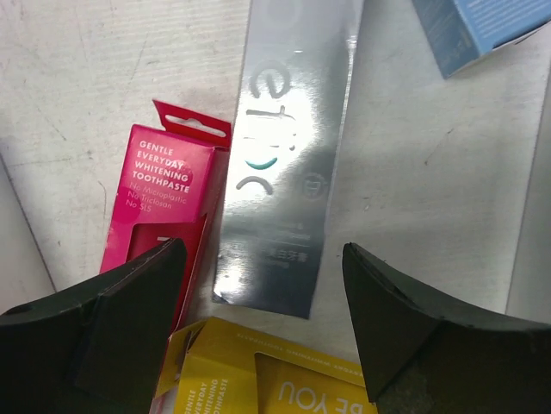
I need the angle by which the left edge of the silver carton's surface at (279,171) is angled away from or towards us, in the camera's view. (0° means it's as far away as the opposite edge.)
5 degrees away from us

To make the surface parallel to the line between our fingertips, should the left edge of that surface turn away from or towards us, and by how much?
turn it 5 degrees towards us

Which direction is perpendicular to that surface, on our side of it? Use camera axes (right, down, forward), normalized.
x=-0.10, y=0.07, z=-0.99

